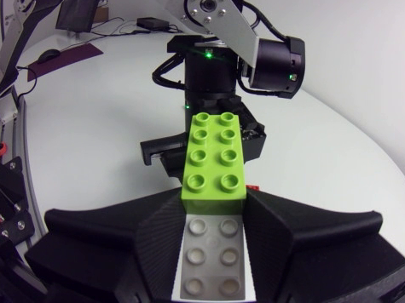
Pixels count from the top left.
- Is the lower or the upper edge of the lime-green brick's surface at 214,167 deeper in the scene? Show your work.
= Normal (right, down, forward): [-0.08, -0.64, -0.76]
Result: Upper
